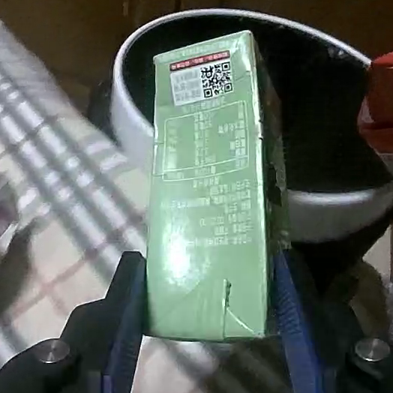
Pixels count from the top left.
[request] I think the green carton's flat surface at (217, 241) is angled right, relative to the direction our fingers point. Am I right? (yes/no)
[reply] No
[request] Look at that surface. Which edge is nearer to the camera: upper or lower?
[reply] The lower edge
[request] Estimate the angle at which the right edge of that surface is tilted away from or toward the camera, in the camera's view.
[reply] Toward the camera by 17 degrees
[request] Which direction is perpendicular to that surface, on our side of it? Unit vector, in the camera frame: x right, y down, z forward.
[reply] x=-0.33, y=-0.29, z=-0.90
